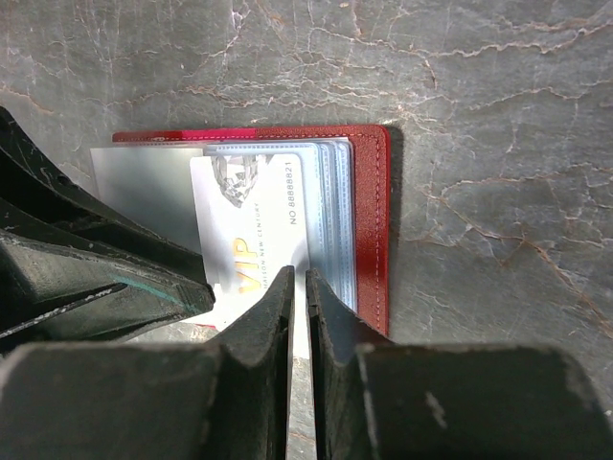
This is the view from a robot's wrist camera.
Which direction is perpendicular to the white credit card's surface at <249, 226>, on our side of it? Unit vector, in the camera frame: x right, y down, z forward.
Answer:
x=-0.48, y=0.30, z=-0.82
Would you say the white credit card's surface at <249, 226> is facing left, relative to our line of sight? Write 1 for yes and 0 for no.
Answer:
1
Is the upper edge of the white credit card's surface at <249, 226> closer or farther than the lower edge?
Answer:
Closer
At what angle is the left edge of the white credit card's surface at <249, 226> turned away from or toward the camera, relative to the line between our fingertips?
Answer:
Away from the camera by 30 degrees
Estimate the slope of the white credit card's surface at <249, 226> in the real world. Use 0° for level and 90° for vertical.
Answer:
5 degrees
